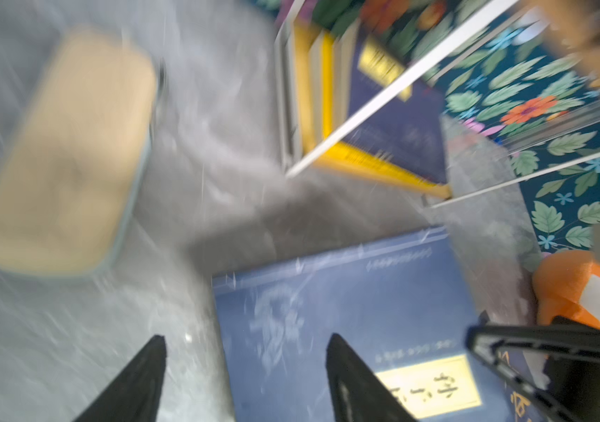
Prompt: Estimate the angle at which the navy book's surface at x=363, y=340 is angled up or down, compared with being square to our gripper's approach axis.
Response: Up by 36 degrees

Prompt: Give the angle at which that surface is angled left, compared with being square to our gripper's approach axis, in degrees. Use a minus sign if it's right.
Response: 1

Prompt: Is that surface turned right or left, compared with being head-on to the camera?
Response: Right

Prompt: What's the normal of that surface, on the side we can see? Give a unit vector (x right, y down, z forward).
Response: x=0.20, y=-0.16, z=-0.97

